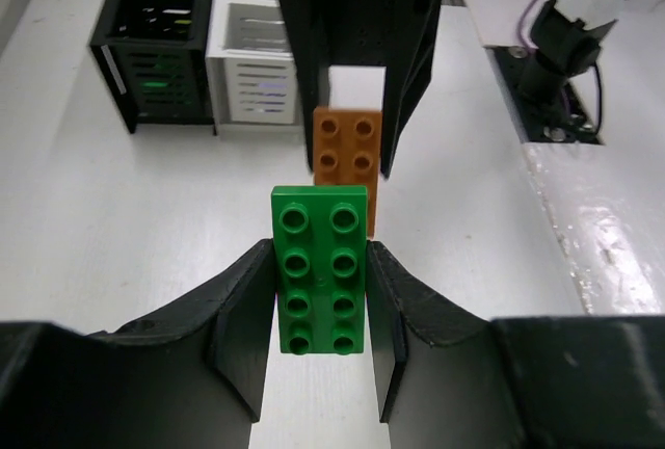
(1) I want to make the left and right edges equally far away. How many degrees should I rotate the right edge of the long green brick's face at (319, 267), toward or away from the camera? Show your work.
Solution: Normal (right, down, forward): x=-0.02, y=0.38, z=-0.92
Result: Turn it 3 degrees away from the camera
